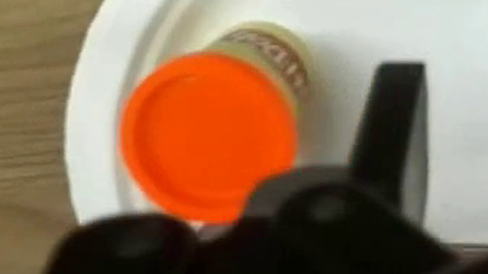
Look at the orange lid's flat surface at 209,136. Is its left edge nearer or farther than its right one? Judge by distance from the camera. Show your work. Normal (right, down, forward): [-0.31, 0.44, -0.84]
Result: farther
